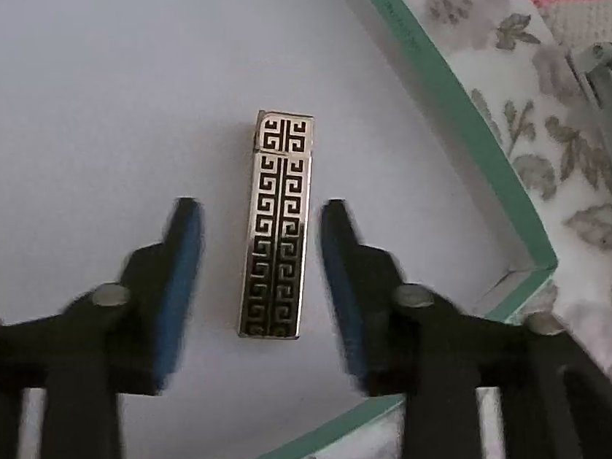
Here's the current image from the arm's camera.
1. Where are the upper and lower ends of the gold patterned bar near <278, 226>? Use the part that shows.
<286, 112> and <268, 338>
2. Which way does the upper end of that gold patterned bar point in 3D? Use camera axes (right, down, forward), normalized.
(0.06, -0.99, 0.09)
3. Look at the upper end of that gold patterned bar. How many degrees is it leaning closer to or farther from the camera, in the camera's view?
farther from the camera by 6°
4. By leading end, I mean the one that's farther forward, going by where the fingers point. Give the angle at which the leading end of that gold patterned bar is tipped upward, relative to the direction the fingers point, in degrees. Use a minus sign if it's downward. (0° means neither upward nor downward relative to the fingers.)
53
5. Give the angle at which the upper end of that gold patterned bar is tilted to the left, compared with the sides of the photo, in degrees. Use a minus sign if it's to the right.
-4
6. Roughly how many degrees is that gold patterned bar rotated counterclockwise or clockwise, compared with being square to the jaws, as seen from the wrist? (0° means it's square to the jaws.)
clockwise by 6°
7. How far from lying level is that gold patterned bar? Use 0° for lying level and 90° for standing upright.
1°
